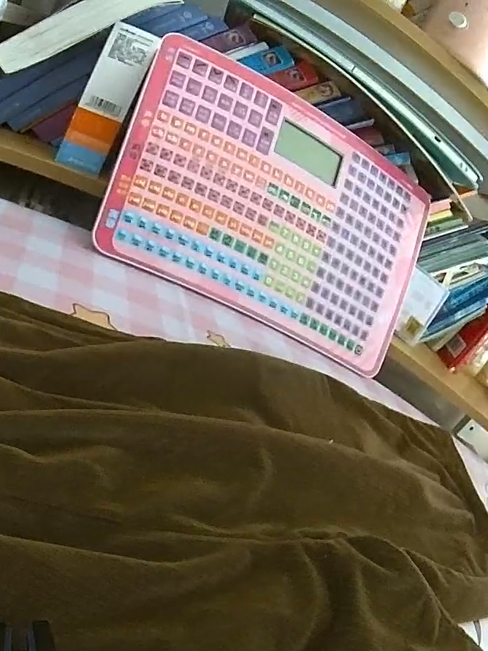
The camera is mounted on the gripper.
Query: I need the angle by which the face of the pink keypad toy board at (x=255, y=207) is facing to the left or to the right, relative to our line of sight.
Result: 29° right
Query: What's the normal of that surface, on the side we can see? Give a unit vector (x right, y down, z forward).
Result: x=0.45, y=0.13, z=-0.88
